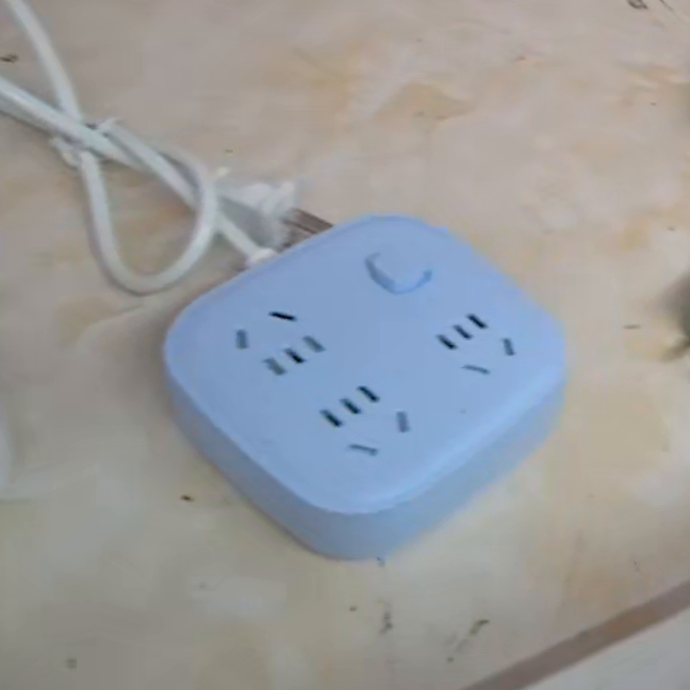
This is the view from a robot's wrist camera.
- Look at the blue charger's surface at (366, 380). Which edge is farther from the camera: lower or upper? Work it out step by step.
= Normal (right, down, forward): [-0.03, -0.62, -0.79]
Result: The upper edge.
